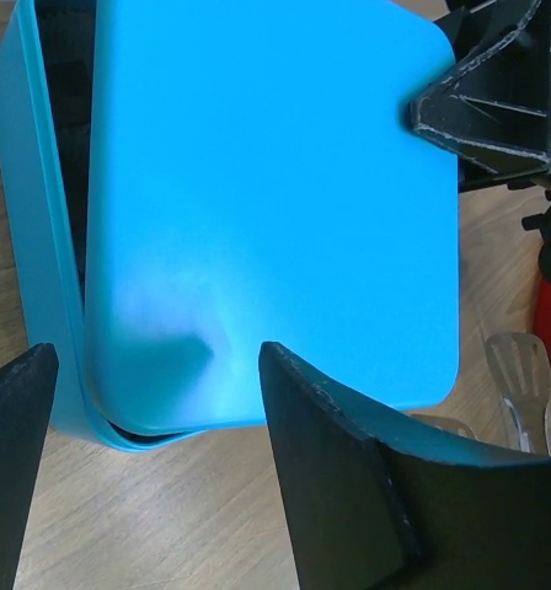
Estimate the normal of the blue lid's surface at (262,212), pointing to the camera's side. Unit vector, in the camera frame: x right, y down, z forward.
x=0.64, y=-0.06, z=-0.76

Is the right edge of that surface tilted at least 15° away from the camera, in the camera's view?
Yep.

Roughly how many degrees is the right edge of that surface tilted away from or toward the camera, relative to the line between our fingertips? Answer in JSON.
{"direction": "away", "degrees": 27}

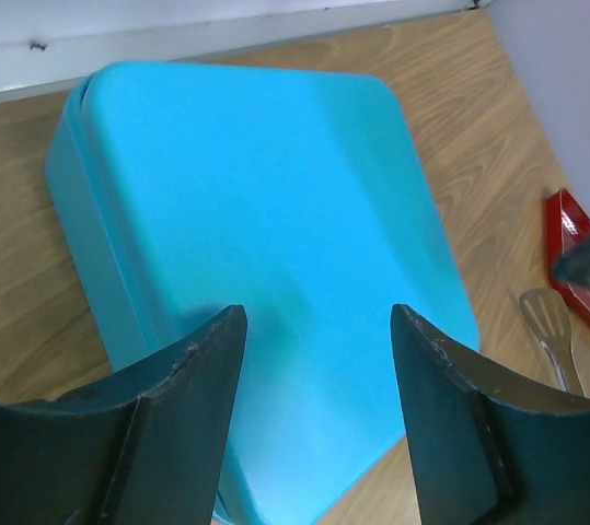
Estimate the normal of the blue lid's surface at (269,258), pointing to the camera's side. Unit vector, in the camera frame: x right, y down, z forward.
x=0.57, y=-0.25, z=-0.78

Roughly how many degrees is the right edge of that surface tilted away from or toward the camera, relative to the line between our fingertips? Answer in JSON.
{"direction": "away", "degrees": 38}

